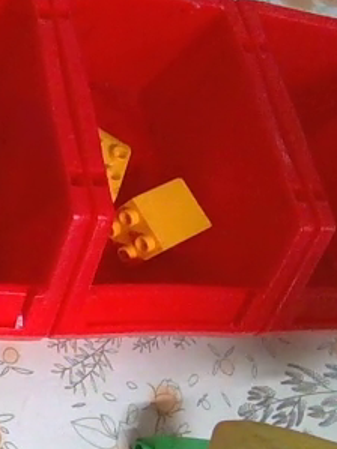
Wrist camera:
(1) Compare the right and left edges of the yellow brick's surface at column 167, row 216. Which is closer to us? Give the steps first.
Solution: Normal (right, down, forward): x=0.59, y=-0.36, z=-0.72
Result: Left.
